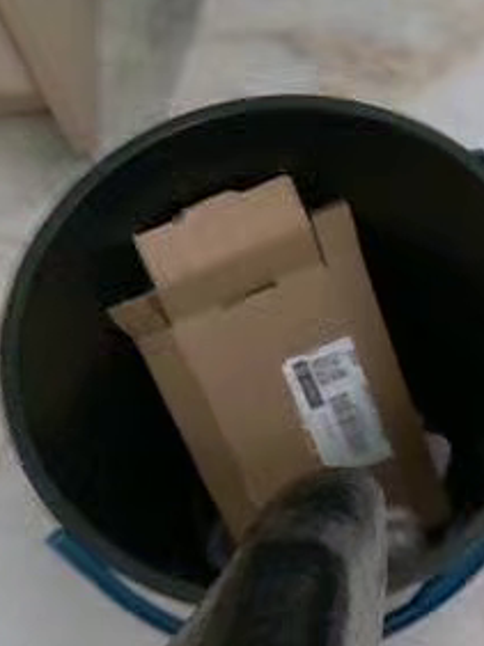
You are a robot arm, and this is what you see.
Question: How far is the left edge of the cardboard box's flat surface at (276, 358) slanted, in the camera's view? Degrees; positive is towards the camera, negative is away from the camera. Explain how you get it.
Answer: Normal (right, down, forward): [0.17, 0.32, -0.93]
Result: 12

